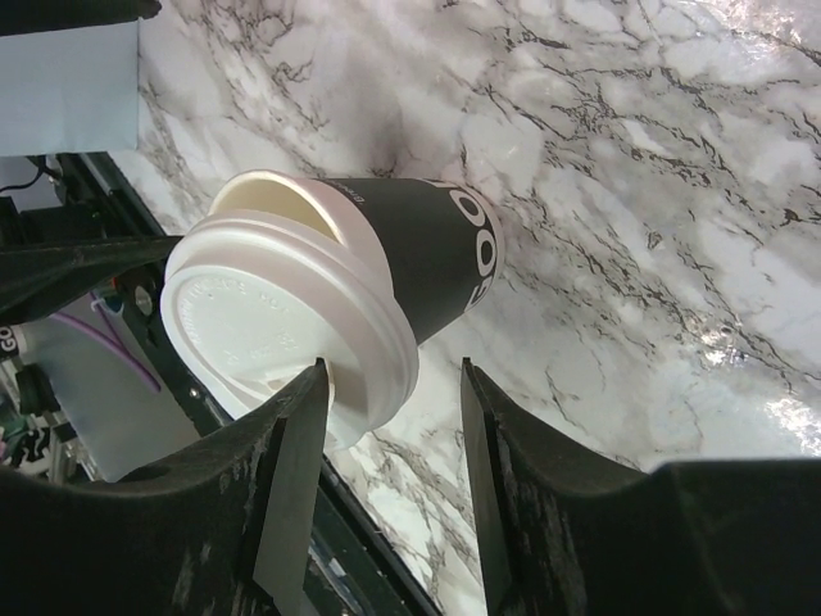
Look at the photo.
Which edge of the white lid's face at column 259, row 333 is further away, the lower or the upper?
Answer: Lower.
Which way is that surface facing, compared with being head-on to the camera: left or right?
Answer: Left.
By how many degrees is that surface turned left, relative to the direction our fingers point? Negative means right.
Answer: 24
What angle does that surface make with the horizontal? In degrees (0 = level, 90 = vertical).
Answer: 21°.
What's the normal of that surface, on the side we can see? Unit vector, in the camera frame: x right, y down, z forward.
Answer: x=-0.40, y=0.58, z=-0.71
